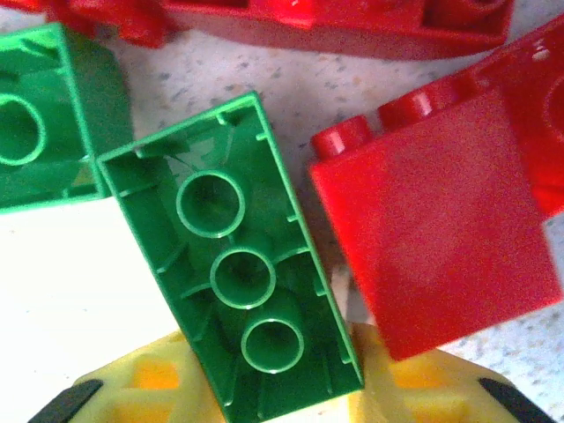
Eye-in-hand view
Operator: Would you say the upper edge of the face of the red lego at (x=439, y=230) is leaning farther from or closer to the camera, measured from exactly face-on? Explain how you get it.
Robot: Normal (right, down, forward): (-0.03, 0.18, -0.98)
Result: Closer.
